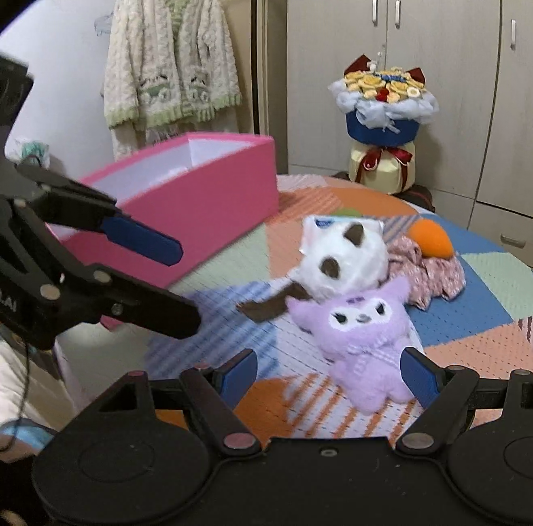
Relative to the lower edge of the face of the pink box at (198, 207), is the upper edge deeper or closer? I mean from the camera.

Closer.

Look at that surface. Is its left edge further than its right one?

No.

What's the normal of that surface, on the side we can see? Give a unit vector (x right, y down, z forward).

x=0.76, y=0.31, z=-0.56

